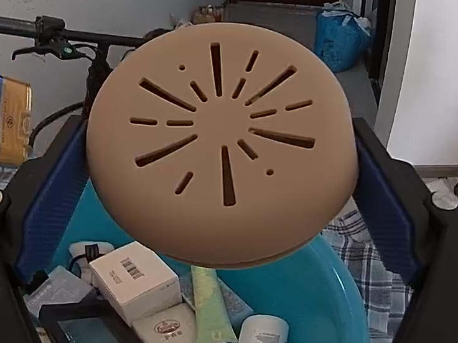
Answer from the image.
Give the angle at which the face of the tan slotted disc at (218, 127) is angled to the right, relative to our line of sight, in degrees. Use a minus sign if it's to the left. -8
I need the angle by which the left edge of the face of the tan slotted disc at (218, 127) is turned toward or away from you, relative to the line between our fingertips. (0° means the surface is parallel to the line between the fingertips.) Away from me by 8°.
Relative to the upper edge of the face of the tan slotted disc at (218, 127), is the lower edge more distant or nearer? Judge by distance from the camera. Nearer.
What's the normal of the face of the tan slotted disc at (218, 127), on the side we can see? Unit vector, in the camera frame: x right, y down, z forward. (-0.09, -0.39, -0.91)
